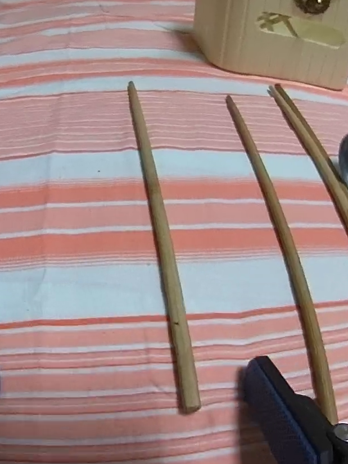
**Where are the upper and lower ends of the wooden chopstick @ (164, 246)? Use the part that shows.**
(129, 82) and (192, 412)

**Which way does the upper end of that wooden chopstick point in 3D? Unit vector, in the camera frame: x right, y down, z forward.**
[-0.16, -0.73, 0.66]

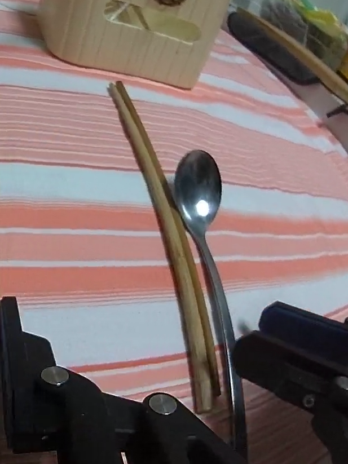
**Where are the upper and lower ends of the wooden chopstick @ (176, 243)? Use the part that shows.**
(113, 83) and (210, 411)

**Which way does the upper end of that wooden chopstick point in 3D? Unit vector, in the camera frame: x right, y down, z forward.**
[-0.27, -0.79, 0.55]

